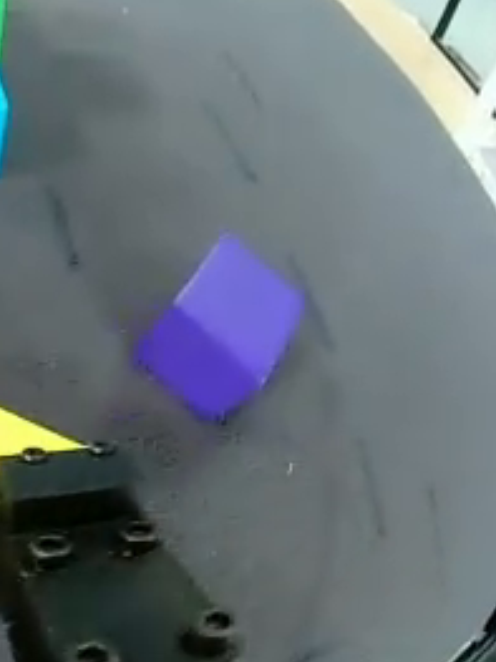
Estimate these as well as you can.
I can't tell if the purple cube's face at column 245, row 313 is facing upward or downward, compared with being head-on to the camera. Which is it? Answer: Up
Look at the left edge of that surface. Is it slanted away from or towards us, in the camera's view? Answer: Towards
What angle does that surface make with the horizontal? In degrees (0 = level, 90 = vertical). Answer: 1 degree
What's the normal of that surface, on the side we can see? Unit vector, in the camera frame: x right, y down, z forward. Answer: x=0.50, y=-0.43, z=-0.75
